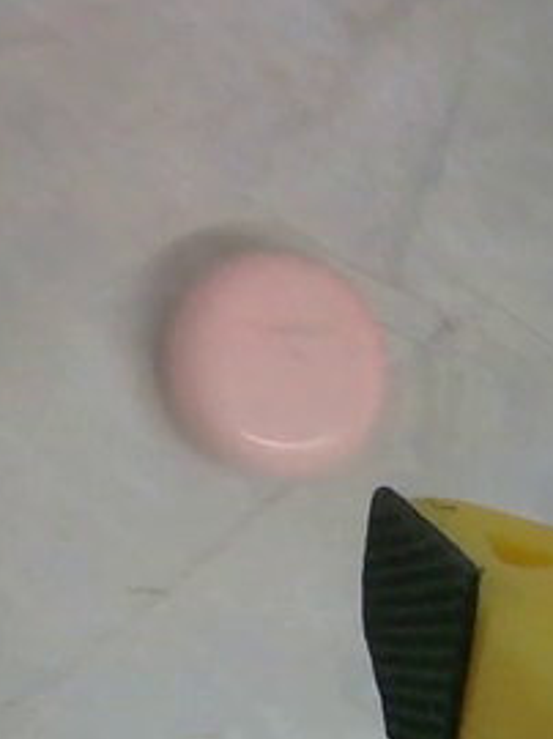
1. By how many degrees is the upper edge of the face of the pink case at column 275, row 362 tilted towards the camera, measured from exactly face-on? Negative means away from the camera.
-8
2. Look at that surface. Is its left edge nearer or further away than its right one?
nearer
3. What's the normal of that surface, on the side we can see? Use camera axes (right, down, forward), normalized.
x=0.37, y=-0.12, z=-0.92
